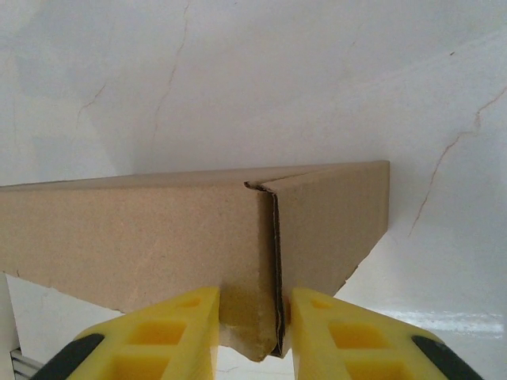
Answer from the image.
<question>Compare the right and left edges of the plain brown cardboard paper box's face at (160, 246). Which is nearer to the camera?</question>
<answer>right</answer>
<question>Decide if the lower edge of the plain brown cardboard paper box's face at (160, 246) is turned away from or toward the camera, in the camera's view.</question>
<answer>away</answer>
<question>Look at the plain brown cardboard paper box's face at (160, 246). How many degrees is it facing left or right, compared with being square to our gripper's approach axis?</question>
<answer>left by 36°</answer>
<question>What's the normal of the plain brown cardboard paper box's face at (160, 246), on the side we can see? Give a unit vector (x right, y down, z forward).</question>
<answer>x=-0.56, y=0.09, z=-0.82</answer>
